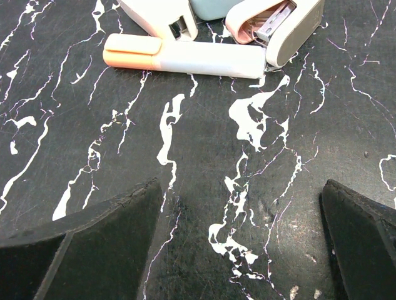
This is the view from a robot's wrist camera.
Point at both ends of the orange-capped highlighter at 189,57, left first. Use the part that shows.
102,48 and 265,65
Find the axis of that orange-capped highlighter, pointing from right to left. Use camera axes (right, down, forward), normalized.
(-0.96, -0.14, 0.26)
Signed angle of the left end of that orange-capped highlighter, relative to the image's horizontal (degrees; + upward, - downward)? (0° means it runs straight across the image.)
6
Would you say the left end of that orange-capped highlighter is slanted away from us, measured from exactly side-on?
yep
